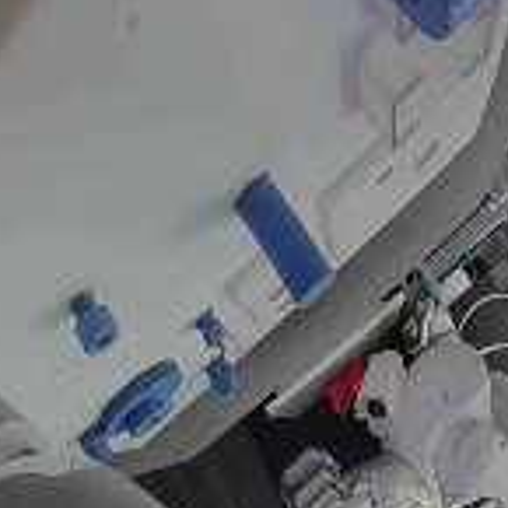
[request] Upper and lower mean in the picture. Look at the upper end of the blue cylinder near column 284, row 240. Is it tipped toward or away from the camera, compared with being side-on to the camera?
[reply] Away
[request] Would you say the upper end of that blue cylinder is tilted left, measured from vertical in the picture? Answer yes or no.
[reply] Yes
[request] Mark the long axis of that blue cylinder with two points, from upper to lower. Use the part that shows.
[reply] column 247, row 186 and column 319, row 296
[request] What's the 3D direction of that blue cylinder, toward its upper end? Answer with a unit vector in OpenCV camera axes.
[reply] x=-0.60, y=-0.73, z=0.33
